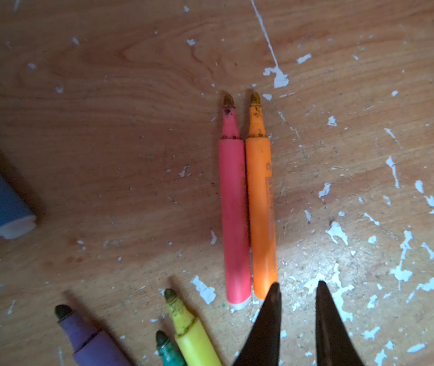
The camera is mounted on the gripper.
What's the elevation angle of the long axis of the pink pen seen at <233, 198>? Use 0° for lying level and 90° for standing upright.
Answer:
0°
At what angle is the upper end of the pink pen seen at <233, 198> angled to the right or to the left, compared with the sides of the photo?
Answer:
3° to the left
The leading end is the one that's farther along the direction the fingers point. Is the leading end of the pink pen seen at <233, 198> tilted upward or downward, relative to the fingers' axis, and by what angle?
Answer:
66° upward
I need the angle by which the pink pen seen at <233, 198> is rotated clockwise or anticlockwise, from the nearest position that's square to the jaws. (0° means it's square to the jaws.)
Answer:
2° anticlockwise
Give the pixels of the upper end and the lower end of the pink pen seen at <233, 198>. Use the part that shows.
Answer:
<229, 94> and <239, 309>
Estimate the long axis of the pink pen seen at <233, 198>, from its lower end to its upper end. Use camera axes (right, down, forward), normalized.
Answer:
[-0.05, -1.00, -0.06]
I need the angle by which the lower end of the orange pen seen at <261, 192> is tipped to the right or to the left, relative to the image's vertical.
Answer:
3° to the right
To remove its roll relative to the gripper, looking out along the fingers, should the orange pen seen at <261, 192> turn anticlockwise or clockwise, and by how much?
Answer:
turn it 3° clockwise
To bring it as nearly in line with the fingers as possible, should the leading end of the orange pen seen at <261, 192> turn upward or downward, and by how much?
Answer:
turn it 66° downward
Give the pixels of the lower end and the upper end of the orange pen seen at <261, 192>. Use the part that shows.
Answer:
<267, 299> and <255, 92>
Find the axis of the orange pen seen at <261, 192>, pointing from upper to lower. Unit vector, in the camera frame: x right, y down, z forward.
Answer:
[0.07, 1.00, 0.05]
